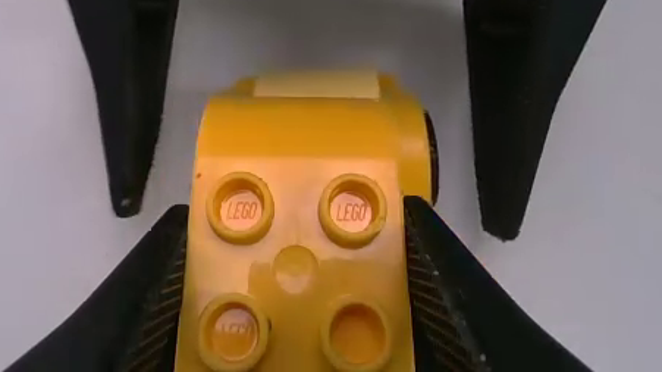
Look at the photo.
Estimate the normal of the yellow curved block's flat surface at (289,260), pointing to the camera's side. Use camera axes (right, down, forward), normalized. (0.07, -0.22, -0.97)
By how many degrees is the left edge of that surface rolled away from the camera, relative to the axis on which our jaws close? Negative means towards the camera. -1
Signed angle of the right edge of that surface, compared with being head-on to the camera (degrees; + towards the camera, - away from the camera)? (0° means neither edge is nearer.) 0
